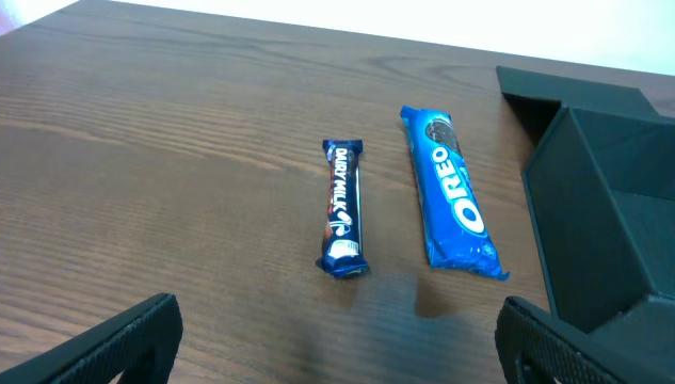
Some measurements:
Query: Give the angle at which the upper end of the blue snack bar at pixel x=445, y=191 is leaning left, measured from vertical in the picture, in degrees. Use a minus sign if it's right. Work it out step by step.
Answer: Ends: upper x=423, y=99; lower x=467, y=286
Result: 13
